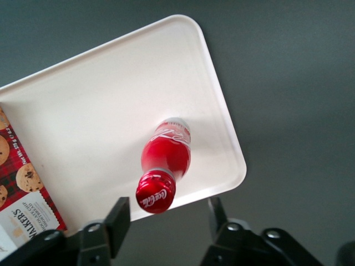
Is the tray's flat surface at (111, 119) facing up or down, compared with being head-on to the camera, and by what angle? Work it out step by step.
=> Normal (right, down, forward): x=-0.02, y=0.21, z=-0.98
Result: 9° down
